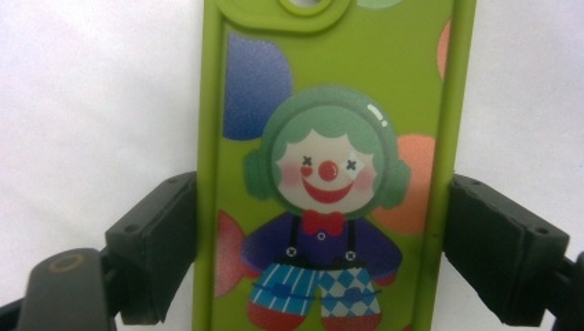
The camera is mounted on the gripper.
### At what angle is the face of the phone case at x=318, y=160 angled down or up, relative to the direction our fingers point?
up by 11°

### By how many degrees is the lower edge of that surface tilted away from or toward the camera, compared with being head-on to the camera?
away from the camera by 6°

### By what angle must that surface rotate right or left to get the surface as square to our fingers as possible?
turn it right by 1°

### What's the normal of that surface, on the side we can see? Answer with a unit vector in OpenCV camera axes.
[-0.01, 0.12, -0.99]

